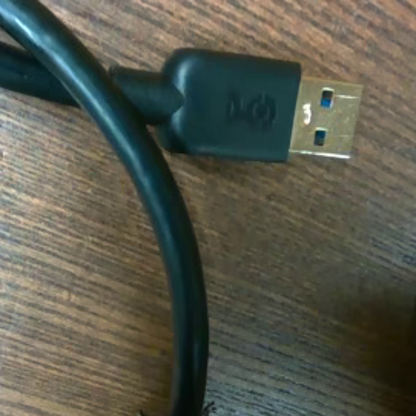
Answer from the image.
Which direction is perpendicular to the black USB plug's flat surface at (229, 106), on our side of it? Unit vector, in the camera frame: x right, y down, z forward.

[0.23, 0.21, -0.95]

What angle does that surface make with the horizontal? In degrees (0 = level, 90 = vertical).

2 degrees

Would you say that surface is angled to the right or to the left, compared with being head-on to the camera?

to the right

